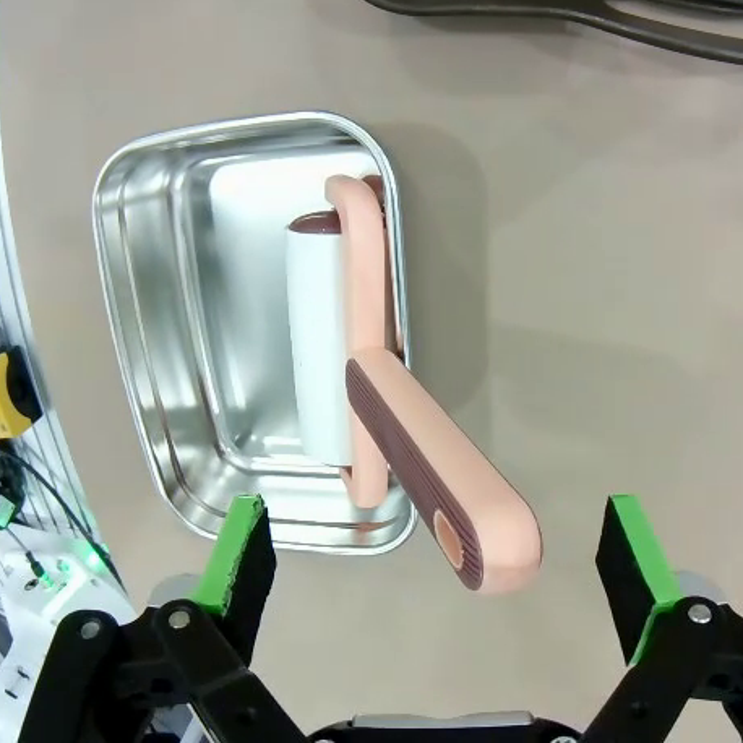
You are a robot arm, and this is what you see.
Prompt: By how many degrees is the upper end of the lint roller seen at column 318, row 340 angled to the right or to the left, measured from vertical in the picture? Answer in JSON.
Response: {"direction": "left", "degrees": 3}

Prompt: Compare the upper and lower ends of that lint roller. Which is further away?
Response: the lower end

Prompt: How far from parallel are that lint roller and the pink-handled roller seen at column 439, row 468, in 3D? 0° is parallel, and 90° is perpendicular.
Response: 86°

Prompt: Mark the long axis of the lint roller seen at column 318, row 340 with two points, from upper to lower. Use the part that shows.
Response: column 313, row 212 and column 326, row 467

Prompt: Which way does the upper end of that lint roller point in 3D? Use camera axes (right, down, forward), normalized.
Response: x=-0.02, y=-0.92, z=-0.39

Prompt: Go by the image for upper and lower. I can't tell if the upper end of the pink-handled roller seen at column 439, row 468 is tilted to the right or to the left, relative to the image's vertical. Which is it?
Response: left

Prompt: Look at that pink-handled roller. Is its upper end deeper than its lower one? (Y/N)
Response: Y

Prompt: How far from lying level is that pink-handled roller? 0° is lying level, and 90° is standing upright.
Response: 60°

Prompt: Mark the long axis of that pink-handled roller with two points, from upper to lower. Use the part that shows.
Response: column 357, row 351 and column 524, row 584

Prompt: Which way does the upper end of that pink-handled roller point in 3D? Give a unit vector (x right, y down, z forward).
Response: x=-0.30, y=-0.43, z=0.85

